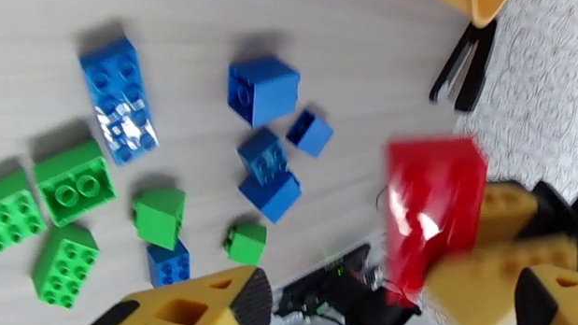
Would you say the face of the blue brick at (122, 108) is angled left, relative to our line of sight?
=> Nope
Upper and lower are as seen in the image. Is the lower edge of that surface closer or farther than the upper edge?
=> Farther
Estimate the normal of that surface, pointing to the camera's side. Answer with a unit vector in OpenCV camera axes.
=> [0.68, 0.46, -0.57]
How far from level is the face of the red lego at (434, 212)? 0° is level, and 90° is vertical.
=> 44°
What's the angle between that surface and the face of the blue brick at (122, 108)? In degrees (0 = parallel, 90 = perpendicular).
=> 45°
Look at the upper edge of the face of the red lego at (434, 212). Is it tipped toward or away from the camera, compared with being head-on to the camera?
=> Toward
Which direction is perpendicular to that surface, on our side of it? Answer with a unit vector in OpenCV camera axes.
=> [-0.01, 0.48, -0.88]
